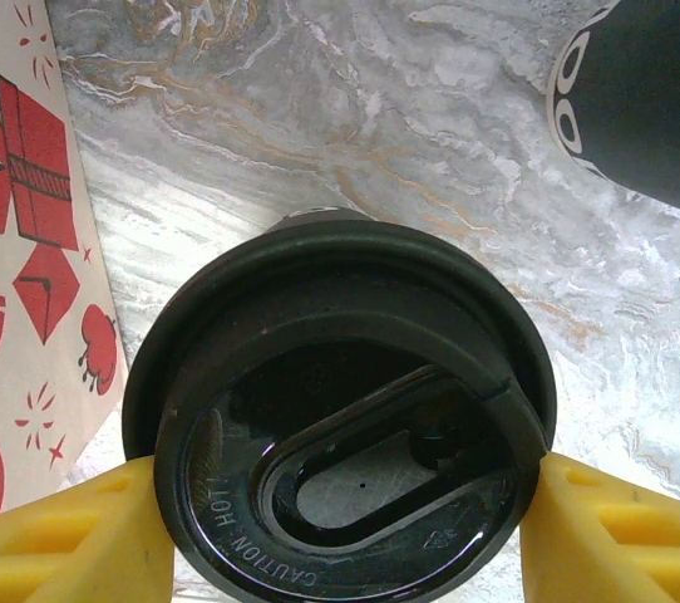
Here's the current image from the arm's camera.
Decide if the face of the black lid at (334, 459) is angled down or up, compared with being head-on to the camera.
down
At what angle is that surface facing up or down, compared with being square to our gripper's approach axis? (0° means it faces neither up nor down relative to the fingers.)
7 deg up
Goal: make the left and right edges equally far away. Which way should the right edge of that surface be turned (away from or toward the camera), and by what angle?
turn it 5 deg toward the camera
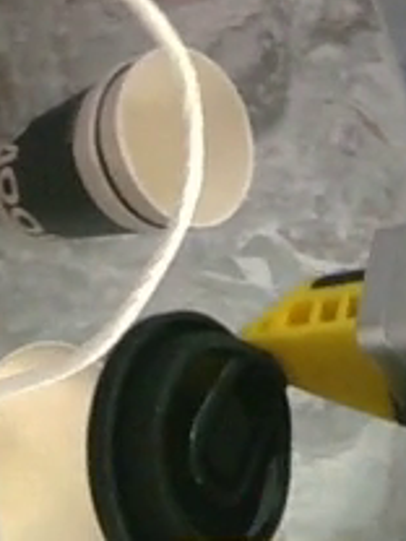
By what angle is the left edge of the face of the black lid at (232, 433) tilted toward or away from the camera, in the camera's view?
47 deg toward
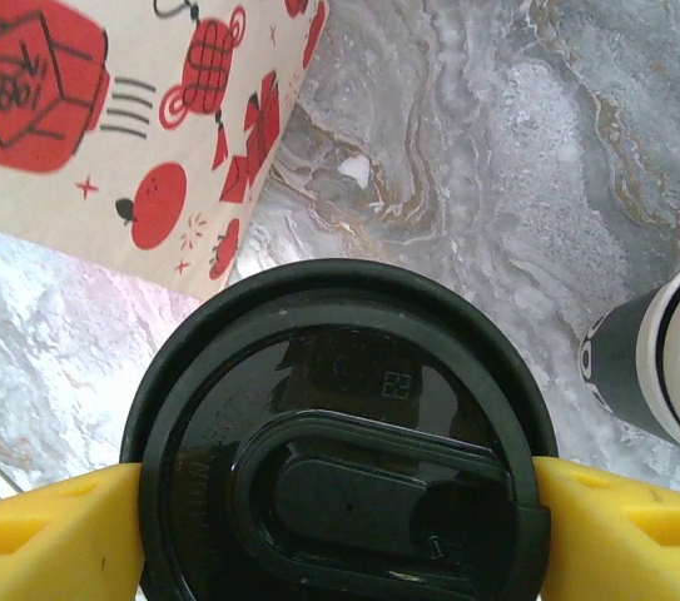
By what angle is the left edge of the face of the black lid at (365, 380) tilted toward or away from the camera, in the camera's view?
0 deg
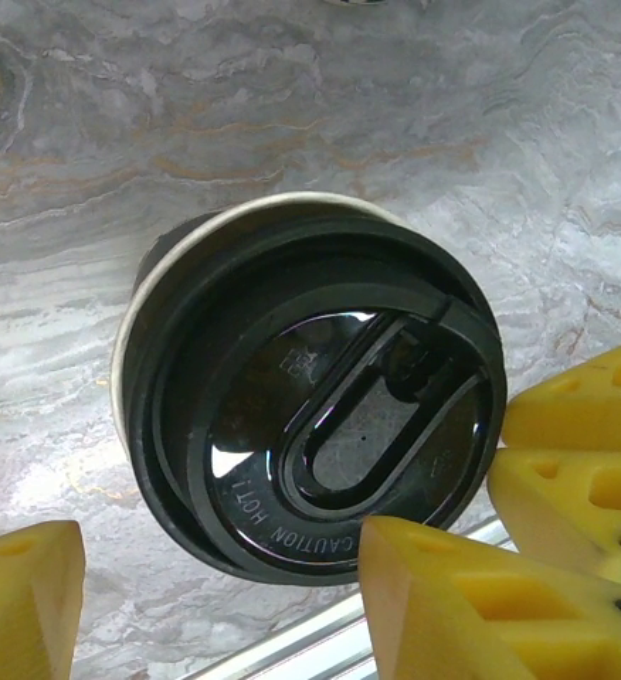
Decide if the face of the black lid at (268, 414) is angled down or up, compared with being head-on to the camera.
down
